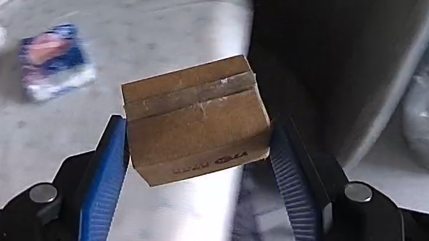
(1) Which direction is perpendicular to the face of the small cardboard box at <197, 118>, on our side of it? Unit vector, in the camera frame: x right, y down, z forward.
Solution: (-0.02, -0.35, -0.94)
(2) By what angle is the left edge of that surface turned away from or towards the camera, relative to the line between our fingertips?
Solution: 3° away
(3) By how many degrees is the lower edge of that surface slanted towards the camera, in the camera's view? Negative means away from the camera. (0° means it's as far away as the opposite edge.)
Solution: 21
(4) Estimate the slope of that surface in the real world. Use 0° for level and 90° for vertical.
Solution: 16°
